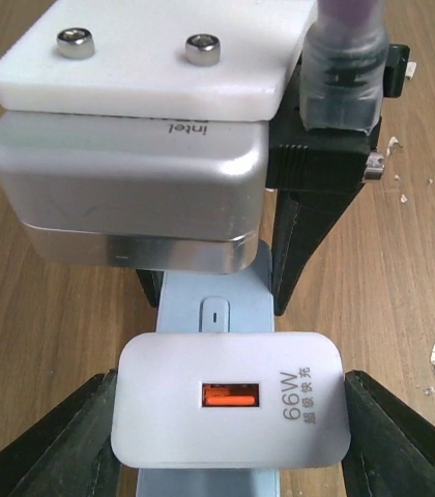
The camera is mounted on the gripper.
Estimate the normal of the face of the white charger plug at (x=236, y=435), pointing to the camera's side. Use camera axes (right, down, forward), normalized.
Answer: x=-0.01, y=-0.41, z=-0.91
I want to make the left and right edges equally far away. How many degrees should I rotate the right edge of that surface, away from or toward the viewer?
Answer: turn it 2 degrees toward the viewer
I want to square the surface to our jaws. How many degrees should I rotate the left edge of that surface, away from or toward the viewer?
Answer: turn it 2 degrees away from the viewer
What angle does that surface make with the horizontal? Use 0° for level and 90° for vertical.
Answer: 1 degree
